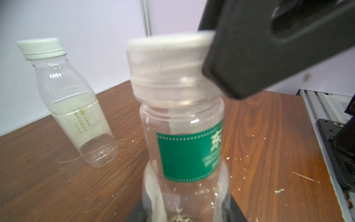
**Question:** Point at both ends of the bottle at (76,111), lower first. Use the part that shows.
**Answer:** (105,164) and (35,38)

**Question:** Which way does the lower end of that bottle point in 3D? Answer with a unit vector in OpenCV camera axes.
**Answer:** x=0.08, y=0.88, z=0.47

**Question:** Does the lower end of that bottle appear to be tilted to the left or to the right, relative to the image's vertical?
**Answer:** Right

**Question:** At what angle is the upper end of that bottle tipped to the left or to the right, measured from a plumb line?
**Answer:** Right by 1°

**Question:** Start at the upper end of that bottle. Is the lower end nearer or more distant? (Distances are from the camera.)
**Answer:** More distant

